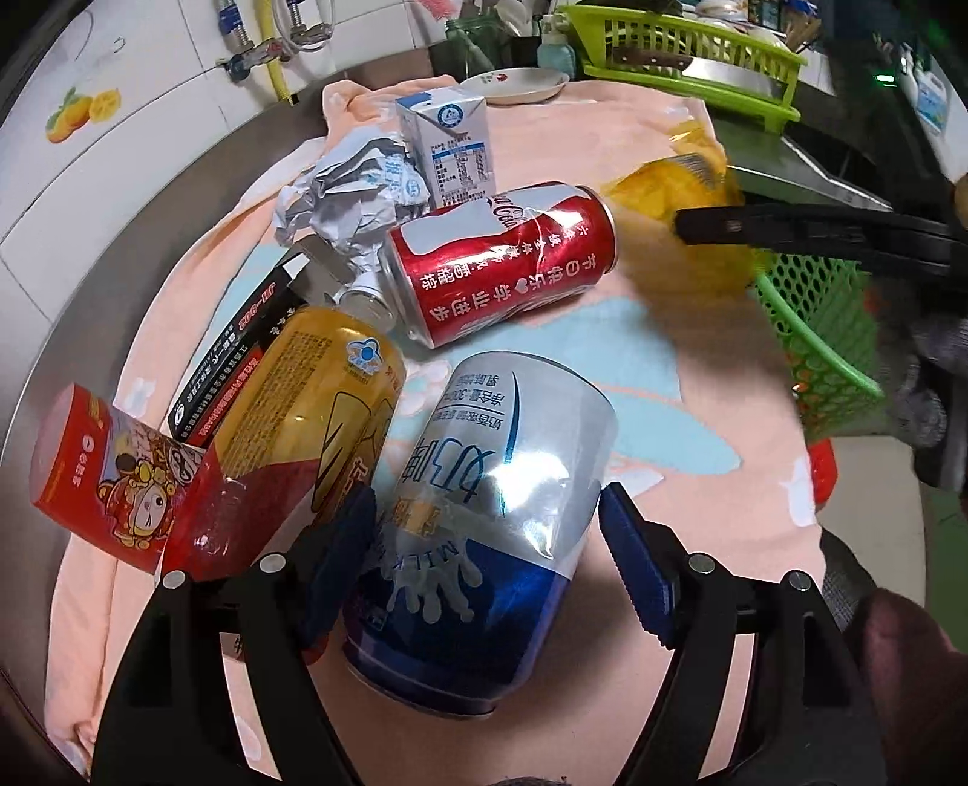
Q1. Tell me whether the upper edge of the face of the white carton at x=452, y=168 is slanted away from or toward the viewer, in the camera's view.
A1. toward the viewer

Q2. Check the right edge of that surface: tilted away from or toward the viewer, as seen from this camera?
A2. away from the viewer

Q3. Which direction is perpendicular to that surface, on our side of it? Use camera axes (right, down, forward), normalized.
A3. (0.41, 0.73, -0.55)

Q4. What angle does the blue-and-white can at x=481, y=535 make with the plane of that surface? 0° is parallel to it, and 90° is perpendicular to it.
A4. 45 deg

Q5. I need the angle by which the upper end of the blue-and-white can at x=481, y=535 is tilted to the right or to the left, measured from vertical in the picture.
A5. to the right by 20 deg

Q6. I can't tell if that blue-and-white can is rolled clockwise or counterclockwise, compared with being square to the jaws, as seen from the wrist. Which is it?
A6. clockwise

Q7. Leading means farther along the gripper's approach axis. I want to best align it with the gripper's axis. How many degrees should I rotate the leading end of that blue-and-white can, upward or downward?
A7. turn it downward by 48 deg

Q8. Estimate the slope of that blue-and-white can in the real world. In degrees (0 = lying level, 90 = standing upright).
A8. 2 deg

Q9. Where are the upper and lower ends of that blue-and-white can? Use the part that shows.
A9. x=542, y=357 and x=413, y=705

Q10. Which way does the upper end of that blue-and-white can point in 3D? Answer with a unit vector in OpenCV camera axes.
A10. (0.34, -0.84, 0.42)

